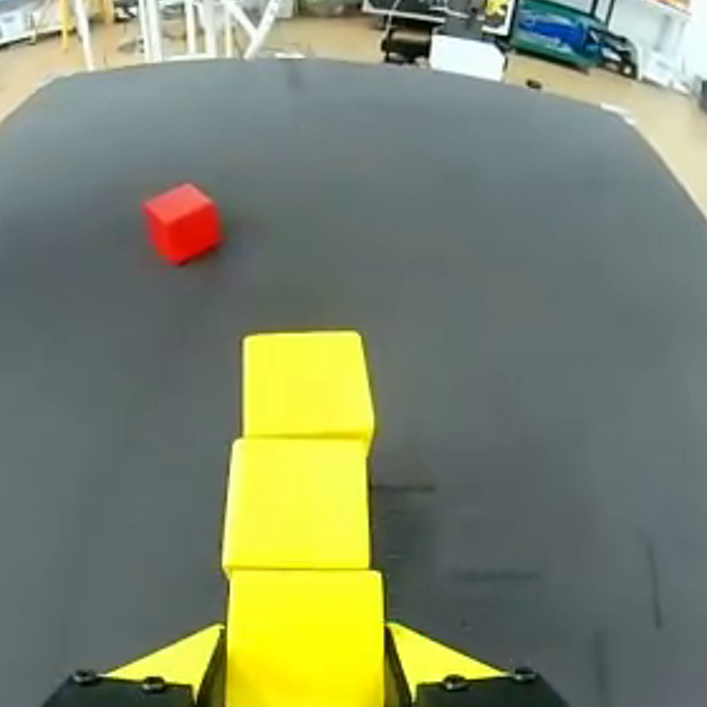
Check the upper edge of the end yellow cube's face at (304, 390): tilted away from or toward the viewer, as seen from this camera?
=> Away
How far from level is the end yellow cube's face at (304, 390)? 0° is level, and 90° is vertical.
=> 1°
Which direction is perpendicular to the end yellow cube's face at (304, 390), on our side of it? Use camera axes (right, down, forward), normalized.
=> (0.07, -0.63, -0.77)
